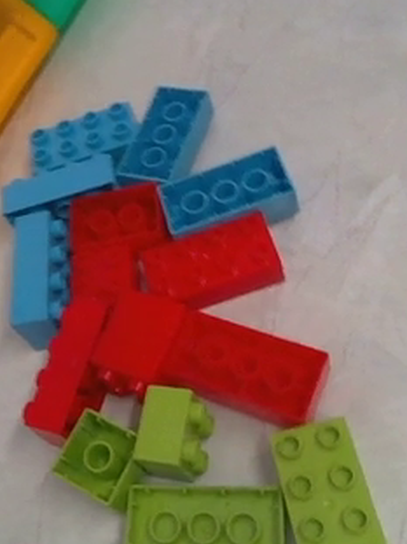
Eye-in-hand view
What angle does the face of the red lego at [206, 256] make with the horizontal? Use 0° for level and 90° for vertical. 2 degrees
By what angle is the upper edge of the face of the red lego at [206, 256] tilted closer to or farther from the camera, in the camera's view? 29 degrees farther
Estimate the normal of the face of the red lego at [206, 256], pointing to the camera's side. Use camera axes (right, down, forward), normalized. [-0.17, -0.46, -0.87]
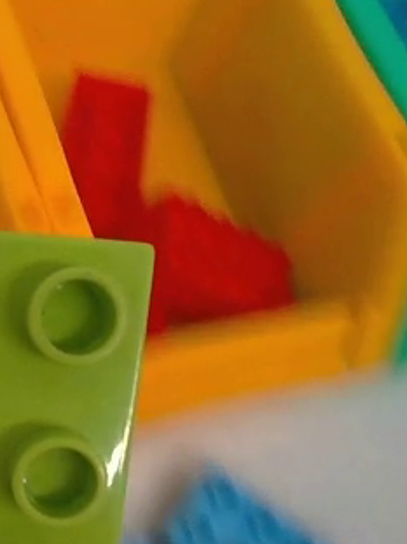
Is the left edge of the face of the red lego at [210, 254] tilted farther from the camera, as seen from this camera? no
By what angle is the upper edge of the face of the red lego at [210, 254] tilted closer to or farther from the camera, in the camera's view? 15 degrees farther
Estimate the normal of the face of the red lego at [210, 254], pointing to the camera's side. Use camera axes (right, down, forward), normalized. [0.50, -0.21, -0.84]
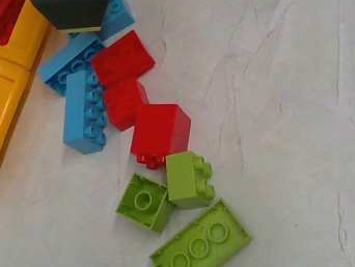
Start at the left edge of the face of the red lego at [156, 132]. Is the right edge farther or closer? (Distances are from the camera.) closer
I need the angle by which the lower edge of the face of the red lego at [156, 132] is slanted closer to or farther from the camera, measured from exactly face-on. 22 degrees closer
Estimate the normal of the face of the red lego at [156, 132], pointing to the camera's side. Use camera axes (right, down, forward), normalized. [-0.34, -0.34, -0.88]
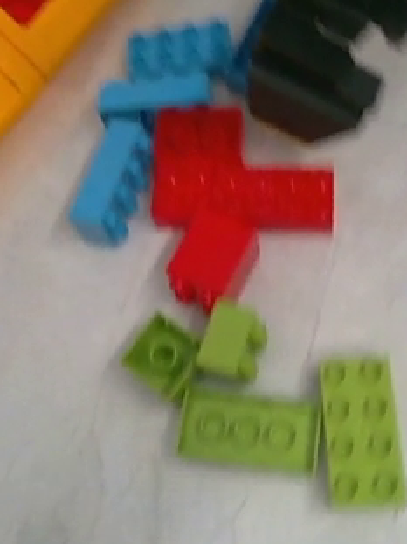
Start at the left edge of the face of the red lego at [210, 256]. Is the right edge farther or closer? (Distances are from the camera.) closer
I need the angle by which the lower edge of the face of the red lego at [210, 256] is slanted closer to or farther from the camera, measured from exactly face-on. 23 degrees closer
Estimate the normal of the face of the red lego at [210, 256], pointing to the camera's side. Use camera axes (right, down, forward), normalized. [-0.15, -0.36, -0.92]
